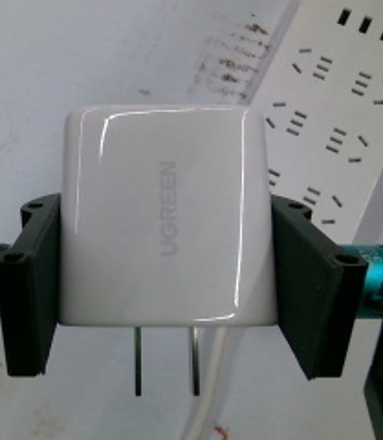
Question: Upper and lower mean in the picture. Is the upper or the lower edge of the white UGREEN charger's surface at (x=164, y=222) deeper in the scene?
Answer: upper

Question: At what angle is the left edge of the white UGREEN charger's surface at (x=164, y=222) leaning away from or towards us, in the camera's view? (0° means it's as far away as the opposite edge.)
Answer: 4 deg towards

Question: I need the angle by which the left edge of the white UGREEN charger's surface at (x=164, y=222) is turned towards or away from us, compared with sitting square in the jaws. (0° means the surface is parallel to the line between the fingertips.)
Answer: 1 deg away

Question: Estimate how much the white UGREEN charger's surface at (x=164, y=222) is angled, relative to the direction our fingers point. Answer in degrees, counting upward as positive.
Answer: 27

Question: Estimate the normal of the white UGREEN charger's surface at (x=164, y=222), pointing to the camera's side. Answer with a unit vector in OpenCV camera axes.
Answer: (0.14, -0.16, -0.98)

